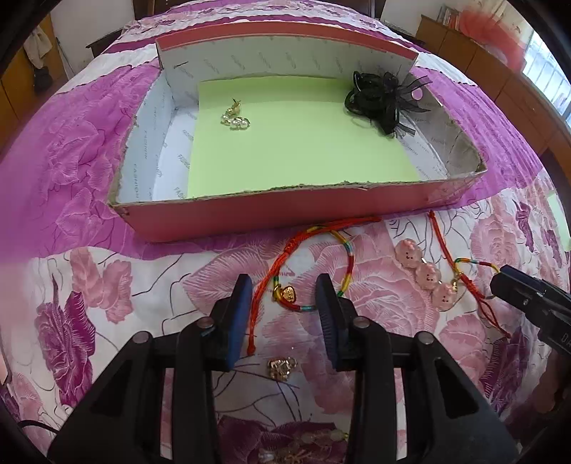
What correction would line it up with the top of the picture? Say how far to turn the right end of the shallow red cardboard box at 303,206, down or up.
Turn it 6 degrees down
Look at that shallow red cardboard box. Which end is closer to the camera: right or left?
Left
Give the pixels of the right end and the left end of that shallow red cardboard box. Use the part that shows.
488,191 and 117,232
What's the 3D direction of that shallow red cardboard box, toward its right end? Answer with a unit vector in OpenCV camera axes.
(0.98, -0.13, 0.16)
